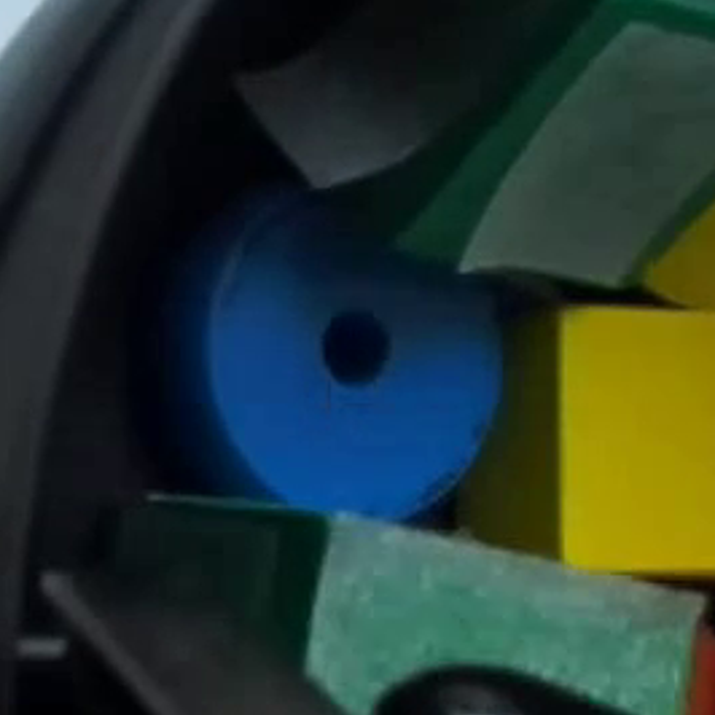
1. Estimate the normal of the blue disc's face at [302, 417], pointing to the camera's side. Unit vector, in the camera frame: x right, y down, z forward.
x=0.50, y=-0.06, z=-0.86
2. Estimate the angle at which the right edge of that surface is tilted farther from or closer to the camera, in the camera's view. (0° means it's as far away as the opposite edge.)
Farther by 29°.
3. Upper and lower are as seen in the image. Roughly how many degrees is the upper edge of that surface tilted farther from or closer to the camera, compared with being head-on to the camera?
Farther by 2°.
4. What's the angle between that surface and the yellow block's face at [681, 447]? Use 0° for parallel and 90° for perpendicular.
4°.
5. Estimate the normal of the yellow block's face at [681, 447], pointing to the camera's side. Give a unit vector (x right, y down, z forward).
x=0.48, y=-0.12, z=-0.87
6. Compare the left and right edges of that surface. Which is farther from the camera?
Right.
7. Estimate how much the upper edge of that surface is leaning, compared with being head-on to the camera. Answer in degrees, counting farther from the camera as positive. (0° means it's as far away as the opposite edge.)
6
